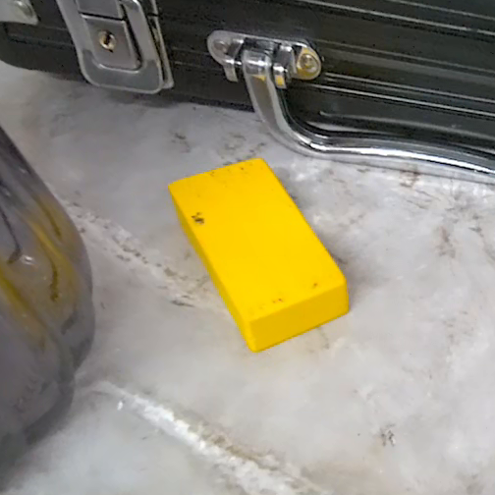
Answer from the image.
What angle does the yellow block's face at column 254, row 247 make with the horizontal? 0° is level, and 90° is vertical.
2°
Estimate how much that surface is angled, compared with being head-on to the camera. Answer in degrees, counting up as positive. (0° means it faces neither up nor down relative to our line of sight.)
42
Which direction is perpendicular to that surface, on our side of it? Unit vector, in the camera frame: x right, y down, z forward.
(-0.15, -0.67, -0.73)
